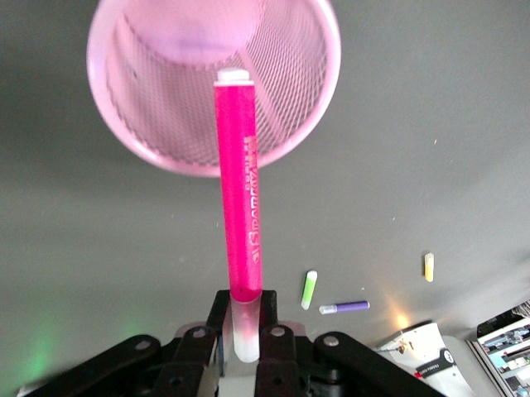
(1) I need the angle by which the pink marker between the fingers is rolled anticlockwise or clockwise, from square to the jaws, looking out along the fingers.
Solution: 0°.
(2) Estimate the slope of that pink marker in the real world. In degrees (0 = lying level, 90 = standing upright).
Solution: 28°.
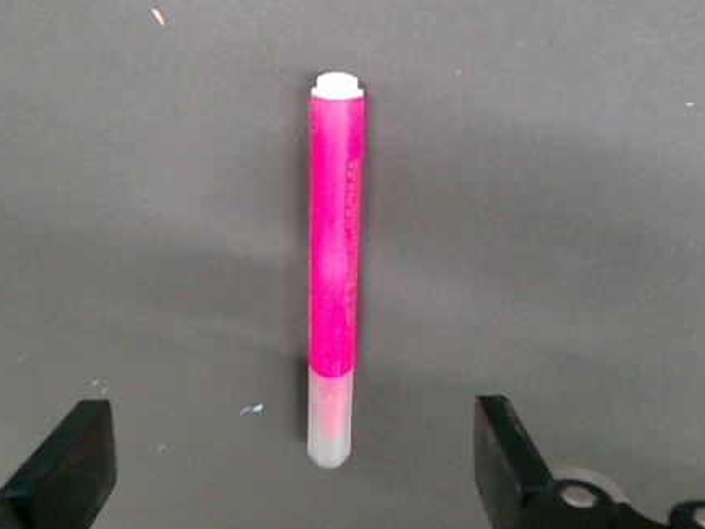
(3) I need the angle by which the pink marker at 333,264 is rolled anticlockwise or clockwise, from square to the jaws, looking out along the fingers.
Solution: 3° clockwise.
